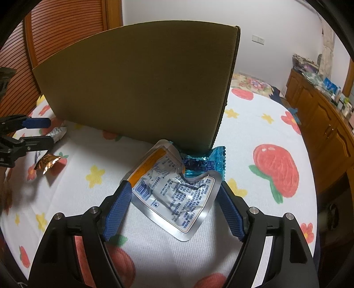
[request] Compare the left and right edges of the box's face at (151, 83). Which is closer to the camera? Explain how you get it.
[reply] Normal (right, down, forward): (-0.30, 0.76, -0.57)
Result: right
